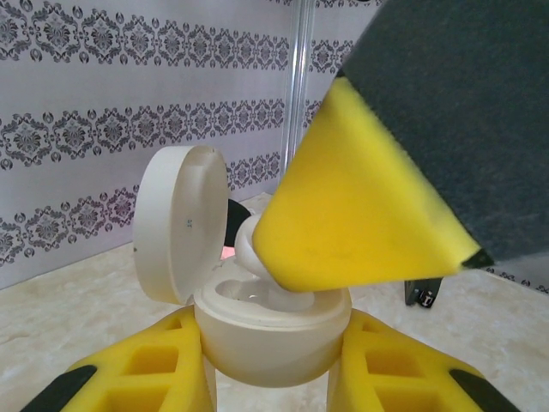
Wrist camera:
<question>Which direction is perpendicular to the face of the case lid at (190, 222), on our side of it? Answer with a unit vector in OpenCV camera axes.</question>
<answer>(1.00, 0.02, -0.07)</answer>
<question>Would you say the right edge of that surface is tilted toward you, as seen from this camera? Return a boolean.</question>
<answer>false</answer>
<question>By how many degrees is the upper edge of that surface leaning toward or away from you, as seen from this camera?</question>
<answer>toward me by 5°</answer>
